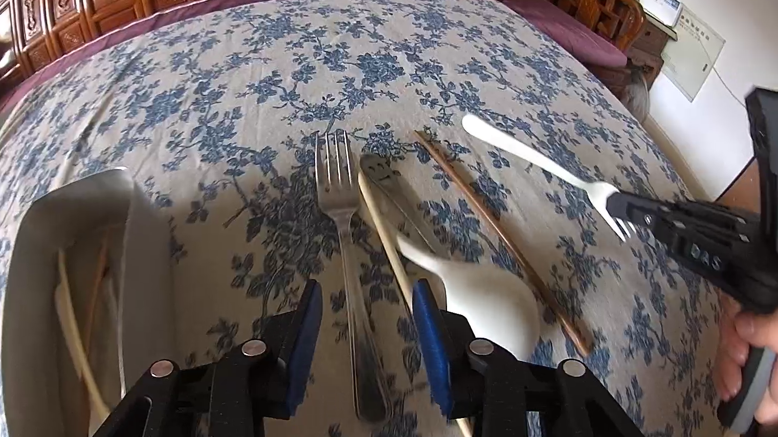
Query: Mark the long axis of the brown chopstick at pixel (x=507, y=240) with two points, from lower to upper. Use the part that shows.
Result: (x=586, y=355) and (x=415, y=131)
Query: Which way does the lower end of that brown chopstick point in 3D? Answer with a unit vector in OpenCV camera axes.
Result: (0.51, 0.76, -0.40)
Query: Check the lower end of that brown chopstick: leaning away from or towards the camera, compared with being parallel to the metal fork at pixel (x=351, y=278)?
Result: away from the camera
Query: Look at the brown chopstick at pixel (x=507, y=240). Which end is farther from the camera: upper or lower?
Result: the upper end
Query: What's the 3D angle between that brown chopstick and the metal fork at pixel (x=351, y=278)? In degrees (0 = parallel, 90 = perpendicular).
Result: 19°
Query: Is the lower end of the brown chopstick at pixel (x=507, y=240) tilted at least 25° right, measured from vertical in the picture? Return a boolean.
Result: true
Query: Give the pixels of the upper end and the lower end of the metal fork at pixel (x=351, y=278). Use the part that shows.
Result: (x=329, y=131) and (x=378, y=423)
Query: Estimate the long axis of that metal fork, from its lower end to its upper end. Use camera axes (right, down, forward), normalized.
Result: (-0.21, -0.84, 0.51)
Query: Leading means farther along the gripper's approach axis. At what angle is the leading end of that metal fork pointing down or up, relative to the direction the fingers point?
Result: 41° up
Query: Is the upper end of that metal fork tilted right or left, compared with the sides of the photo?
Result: left
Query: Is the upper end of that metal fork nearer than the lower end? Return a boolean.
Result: false
